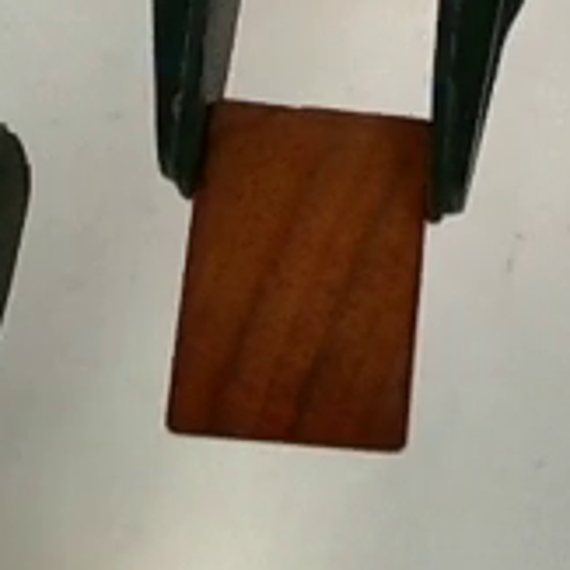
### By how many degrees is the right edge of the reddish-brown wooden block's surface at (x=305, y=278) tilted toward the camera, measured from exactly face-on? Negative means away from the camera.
3

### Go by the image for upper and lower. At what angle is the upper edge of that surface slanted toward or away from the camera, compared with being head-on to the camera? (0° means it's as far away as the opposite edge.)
away by 7 degrees

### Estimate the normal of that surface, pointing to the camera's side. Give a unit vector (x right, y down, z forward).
(-0.07, -0.12, -0.99)

